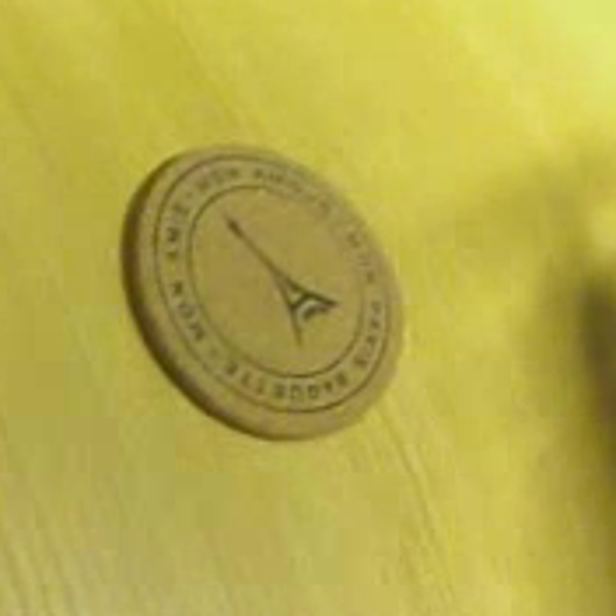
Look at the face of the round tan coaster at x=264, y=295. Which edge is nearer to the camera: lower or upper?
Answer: Lower.
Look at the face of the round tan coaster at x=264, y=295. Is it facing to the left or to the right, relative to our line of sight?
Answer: Right.
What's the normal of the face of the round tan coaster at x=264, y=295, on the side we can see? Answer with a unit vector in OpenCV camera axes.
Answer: x=0.63, y=-0.37, z=-0.68
